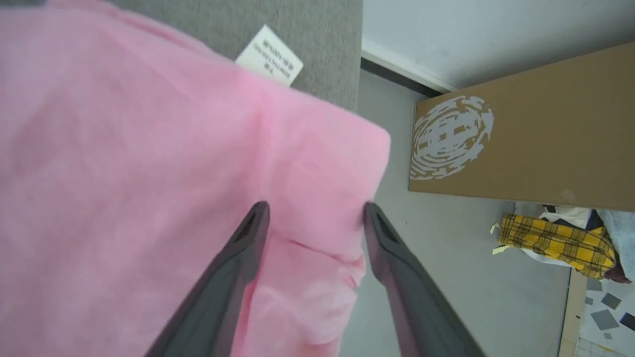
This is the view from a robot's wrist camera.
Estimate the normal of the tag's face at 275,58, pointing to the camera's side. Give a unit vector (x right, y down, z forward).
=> [0.53, -0.03, -0.85]
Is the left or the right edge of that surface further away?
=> the right edge
